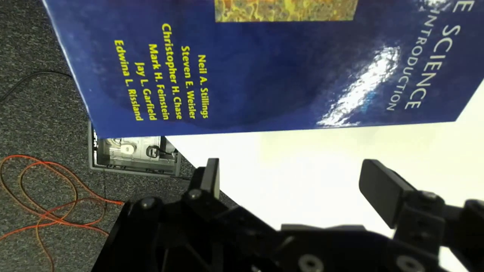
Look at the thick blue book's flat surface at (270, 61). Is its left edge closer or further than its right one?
closer
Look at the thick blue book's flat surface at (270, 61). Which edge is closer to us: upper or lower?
upper
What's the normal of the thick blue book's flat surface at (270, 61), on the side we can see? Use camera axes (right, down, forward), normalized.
[0.10, 0.60, -0.79]
